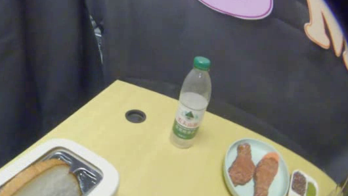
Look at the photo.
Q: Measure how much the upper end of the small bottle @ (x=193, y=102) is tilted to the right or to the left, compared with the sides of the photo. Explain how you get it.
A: Ends: upper (x=203, y=56); lower (x=178, y=147)
Result: 15 deg right.
